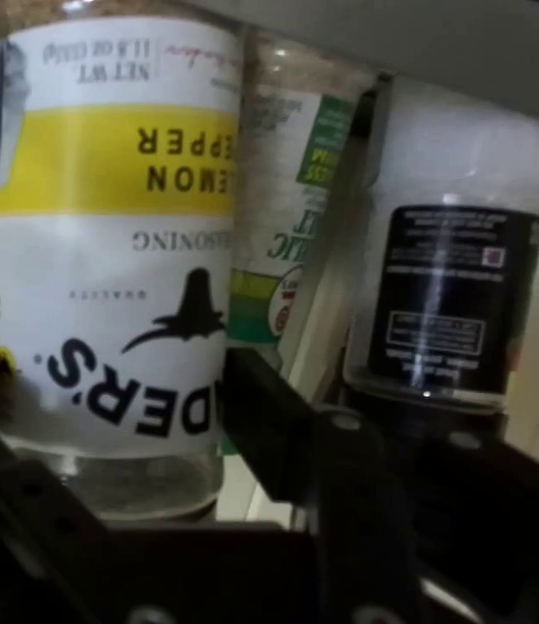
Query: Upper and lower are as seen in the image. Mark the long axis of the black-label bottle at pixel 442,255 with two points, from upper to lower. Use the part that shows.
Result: 451,67 and 433,433
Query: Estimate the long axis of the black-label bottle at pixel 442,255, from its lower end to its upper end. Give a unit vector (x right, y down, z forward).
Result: x=0.04, y=-1.00, z=0.01
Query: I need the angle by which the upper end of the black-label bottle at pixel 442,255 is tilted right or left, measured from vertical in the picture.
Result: right by 3°
